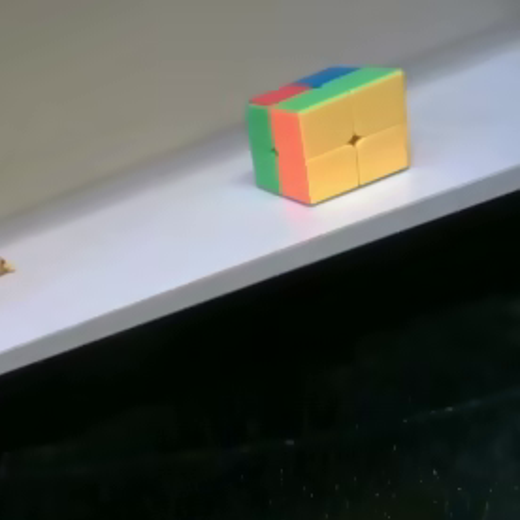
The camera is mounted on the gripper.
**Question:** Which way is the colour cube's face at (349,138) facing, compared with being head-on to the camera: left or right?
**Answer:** Right.

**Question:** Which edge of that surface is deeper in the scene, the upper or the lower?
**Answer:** Lower.

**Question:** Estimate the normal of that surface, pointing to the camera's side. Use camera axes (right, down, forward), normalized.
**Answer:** x=0.48, y=0.35, z=-0.81

